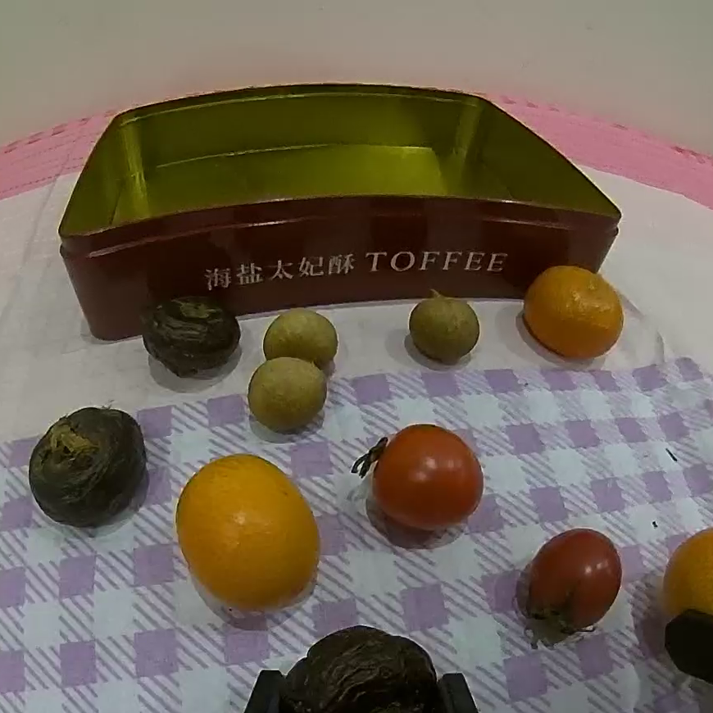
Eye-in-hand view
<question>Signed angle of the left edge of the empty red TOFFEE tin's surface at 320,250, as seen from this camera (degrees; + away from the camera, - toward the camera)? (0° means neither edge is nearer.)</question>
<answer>-12</answer>
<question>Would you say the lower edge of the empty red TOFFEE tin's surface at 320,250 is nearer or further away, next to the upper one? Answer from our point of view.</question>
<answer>Further away</answer>
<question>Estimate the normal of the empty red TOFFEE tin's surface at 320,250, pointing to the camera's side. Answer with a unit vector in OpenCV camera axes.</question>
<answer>(0.22, 0.68, -0.70)</answer>
